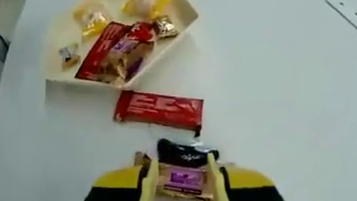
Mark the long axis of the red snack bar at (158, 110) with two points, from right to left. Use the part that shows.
(202, 115) and (115, 104)
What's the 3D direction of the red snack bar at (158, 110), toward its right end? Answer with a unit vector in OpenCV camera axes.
x=0.97, y=0.10, z=-0.21
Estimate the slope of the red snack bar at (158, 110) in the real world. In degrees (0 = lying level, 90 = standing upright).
2°
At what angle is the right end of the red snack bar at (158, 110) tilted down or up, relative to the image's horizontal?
7° down
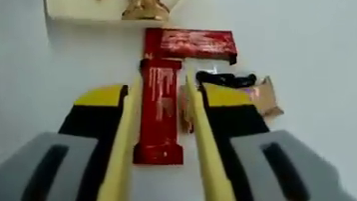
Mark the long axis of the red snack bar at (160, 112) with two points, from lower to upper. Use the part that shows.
(159, 164) and (160, 60)
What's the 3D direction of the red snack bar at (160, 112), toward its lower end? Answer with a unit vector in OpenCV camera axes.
x=0.03, y=0.98, z=-0.22
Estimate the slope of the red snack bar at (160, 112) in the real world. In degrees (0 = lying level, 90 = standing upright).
2°
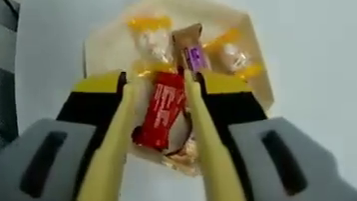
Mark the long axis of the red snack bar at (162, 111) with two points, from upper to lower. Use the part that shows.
(174, 73) and (149, 147)
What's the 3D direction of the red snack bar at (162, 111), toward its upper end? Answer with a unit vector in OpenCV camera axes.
x=0.28, y=-0.96, z=0.05
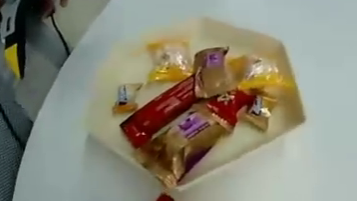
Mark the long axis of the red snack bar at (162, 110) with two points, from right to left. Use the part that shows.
(198, 84) and (126, 138)
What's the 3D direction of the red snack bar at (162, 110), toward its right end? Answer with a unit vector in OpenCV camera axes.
x=0.79, y=-0.57, z=0.22
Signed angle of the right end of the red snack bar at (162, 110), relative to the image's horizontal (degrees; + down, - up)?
-37
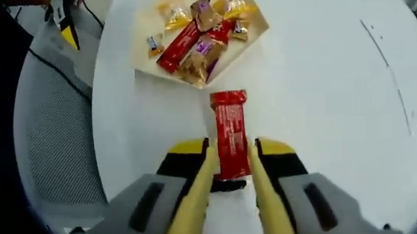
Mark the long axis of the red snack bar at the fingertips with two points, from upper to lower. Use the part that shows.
(227, 91) and (236, 178)
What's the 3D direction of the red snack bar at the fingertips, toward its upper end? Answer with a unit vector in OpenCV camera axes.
x=-0.05, y=-0.99, z=0.15
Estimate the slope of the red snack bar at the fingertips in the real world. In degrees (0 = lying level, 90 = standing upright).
0°
